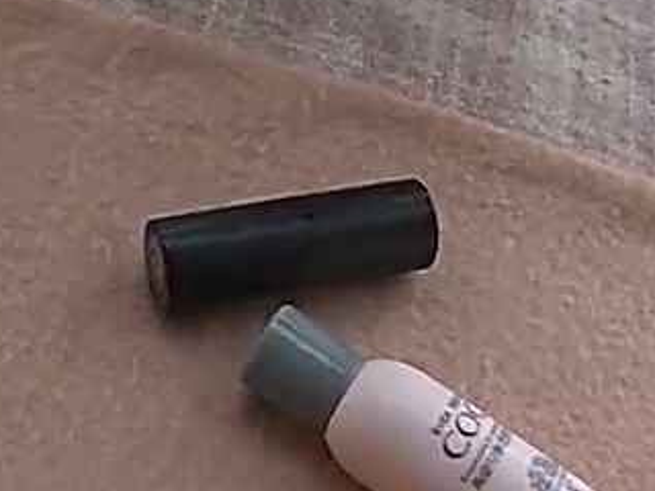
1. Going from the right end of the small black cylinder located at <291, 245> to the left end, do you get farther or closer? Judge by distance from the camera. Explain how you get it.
Ends: left <146, 269>; right <436, 220>
Axis, right to left (right, down, forward): [-0.92, 0.15, -0.37]
Result: Closer.
